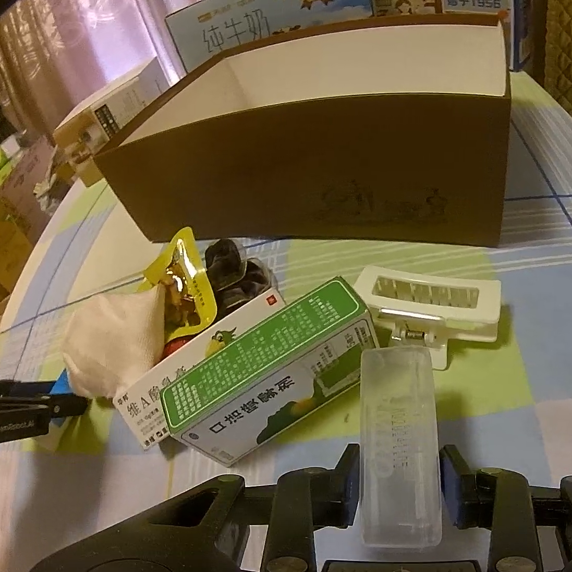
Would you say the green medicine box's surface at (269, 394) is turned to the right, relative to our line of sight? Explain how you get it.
Normal (right, down, forward): (0.33, 0.55, -0.77)
Result: yes
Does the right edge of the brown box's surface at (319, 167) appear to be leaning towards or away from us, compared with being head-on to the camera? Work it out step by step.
Normal (right, down, forward): (-0.34, 0.79, -0.51)
Result: towards
